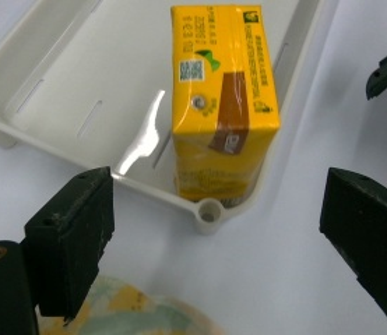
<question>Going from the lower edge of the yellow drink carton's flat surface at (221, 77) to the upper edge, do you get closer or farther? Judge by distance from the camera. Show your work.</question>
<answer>Normal (right, down, forward): (0.02, -0.34, -0.94)
Result: Farther.</answer>
